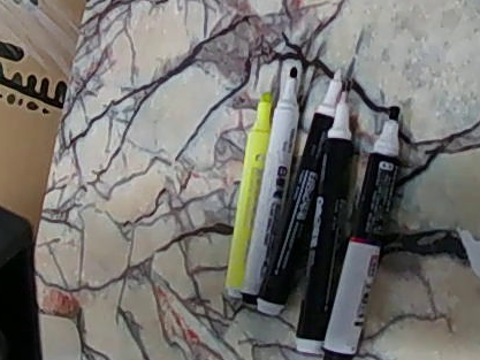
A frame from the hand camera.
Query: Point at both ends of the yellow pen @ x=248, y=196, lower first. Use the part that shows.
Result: x=230, y=298 and x=266, y=92
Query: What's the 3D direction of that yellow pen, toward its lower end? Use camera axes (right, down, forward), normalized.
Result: [-0.17, 0.98, -0.14]
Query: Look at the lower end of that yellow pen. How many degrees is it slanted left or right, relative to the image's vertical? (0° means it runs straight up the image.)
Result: left by 10°
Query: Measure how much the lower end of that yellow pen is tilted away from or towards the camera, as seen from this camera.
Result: towards by 7°
